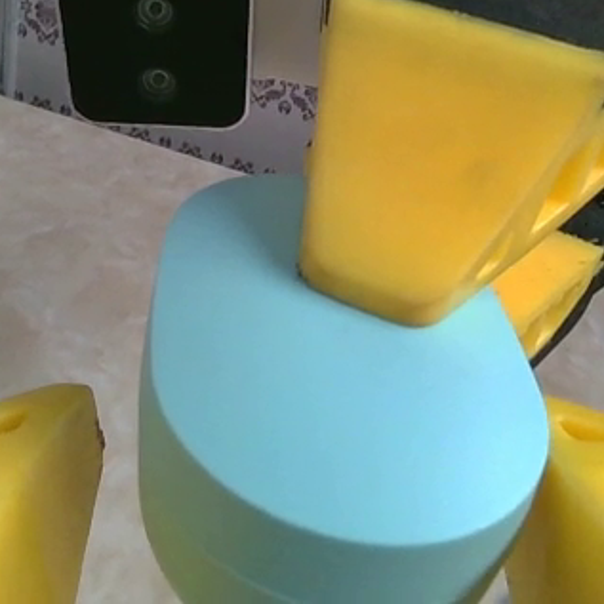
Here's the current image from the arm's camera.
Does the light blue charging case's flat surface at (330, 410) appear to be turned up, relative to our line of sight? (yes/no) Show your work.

Normal (right, down, forward): x=0.18, y=-0.75, z=-0.64
Result: yes

